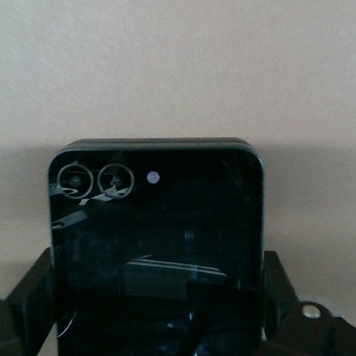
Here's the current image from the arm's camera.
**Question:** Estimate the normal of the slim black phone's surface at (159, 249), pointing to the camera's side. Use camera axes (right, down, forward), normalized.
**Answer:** (0.00, 0.23, -0.97)

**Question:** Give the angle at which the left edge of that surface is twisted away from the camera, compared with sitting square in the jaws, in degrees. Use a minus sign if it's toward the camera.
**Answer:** -1

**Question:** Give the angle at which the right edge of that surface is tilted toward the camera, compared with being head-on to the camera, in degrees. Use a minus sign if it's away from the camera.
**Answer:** 3

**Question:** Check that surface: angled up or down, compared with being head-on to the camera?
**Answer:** down

